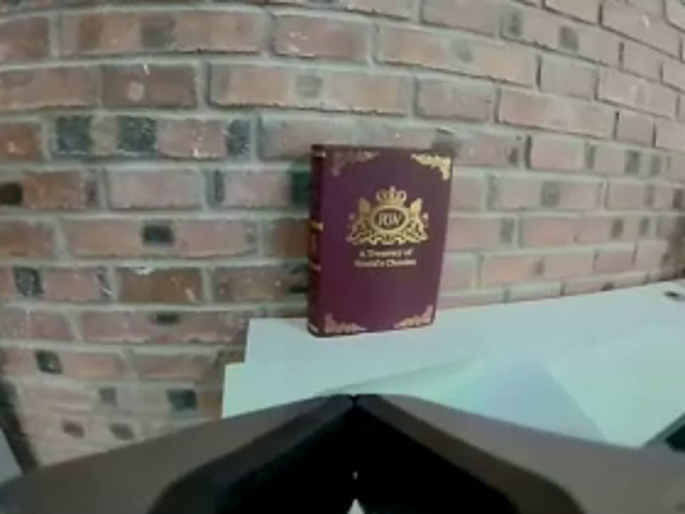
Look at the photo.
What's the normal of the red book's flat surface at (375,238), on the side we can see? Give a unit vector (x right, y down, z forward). [0.25, 0.32, -0.92]
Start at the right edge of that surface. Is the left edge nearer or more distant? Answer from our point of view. nearer
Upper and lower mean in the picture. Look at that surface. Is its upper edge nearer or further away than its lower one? nearer
